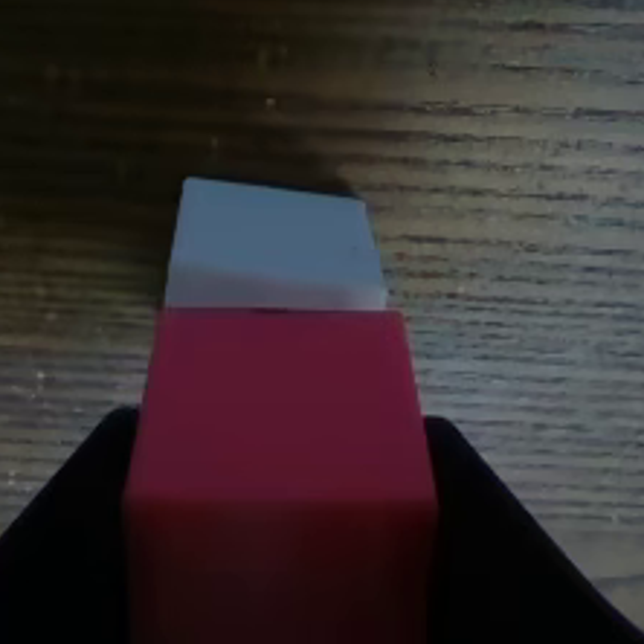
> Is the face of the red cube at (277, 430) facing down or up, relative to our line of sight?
up
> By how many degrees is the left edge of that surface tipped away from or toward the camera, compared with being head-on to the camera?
toward the camera by 3°
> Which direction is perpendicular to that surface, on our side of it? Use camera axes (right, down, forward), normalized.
(0.05, -0.82, -0.57)
